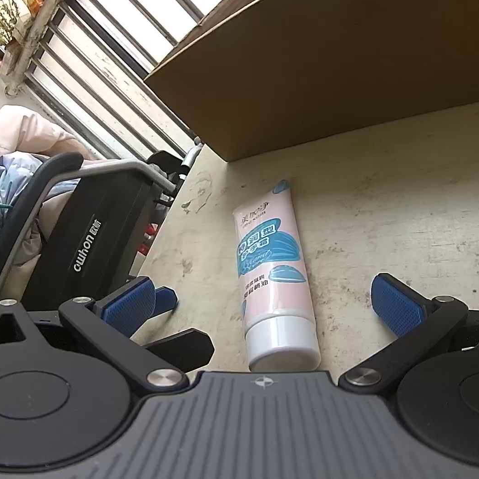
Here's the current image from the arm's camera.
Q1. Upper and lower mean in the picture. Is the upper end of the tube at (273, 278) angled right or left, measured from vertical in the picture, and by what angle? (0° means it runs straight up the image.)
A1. 5° left

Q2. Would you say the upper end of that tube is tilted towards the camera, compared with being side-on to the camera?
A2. nope

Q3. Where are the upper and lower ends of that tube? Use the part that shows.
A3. (264, 182) and (282, 373)

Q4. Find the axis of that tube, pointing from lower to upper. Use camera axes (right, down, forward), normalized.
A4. x=0.01, y=-0.67, z=0.74

